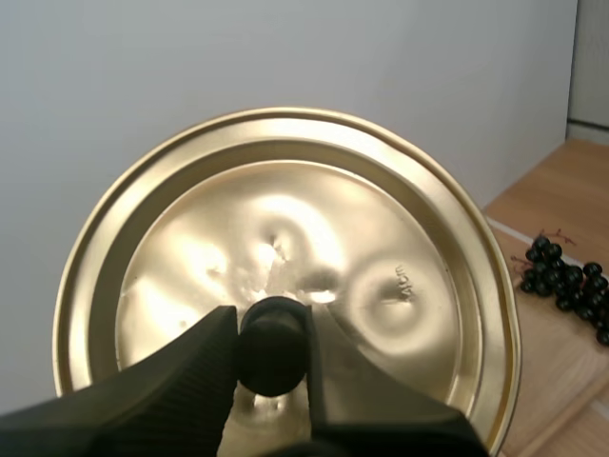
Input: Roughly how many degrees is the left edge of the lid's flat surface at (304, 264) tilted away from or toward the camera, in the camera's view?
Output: 7° away from the camera.
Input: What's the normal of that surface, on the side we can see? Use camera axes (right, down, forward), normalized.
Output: x=-0.12, y=-0.10, z=-0.99
